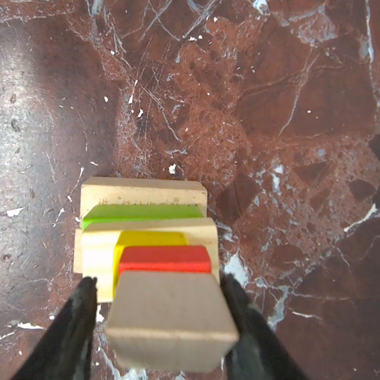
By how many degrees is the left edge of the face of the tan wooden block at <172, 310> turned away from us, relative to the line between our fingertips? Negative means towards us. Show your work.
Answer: Normal (right, down, forward): x=0.04, y=-0.92, z=-0.39
Line between the fingertips: x=0.99, y=-0.02, z=0.13
Result: 0
